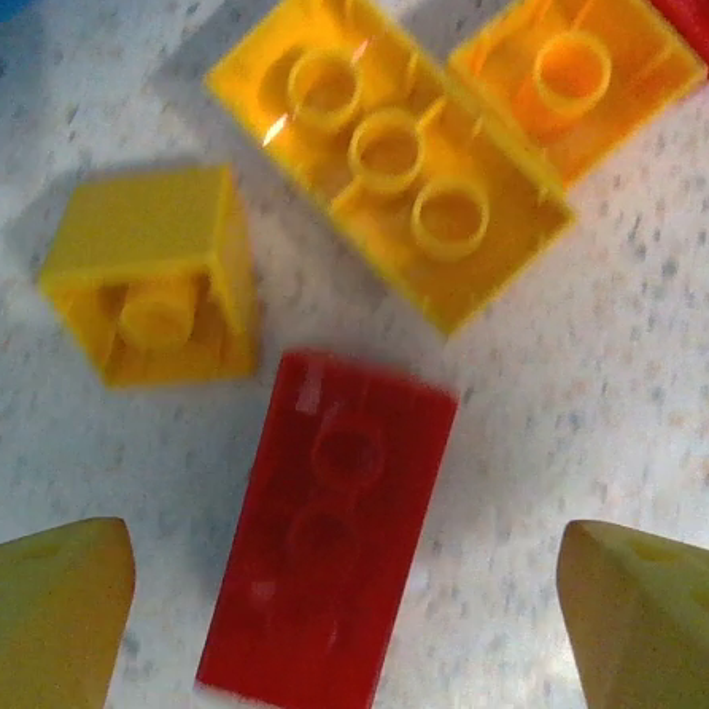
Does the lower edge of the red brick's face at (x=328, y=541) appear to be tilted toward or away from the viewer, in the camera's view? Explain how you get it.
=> Normal (right, down, forward): (-0.02, 0.07, -1.00)
Result: away from the viewer
